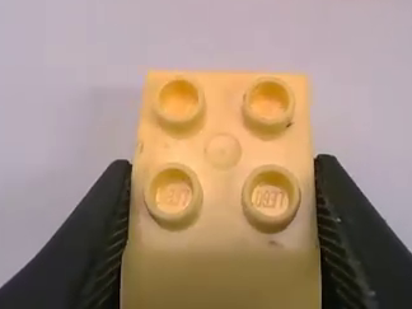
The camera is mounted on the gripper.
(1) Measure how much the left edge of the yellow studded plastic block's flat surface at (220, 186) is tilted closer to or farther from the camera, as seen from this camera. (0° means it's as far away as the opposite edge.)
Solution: 2° farther from the camera.
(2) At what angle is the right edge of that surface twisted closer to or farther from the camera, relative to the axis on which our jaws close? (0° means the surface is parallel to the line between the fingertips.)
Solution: 2° closer to the camera.
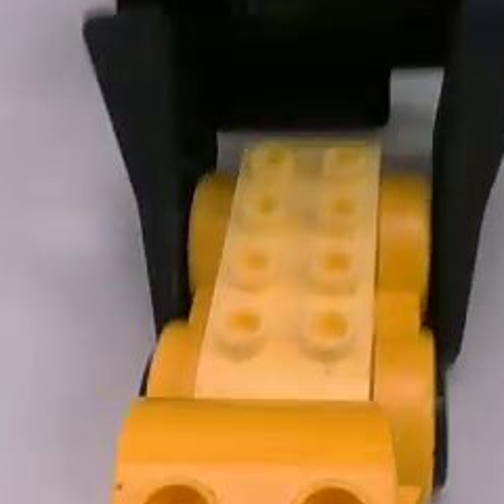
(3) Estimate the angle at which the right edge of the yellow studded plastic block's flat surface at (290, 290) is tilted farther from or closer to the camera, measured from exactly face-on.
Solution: 3° closer to the camera.
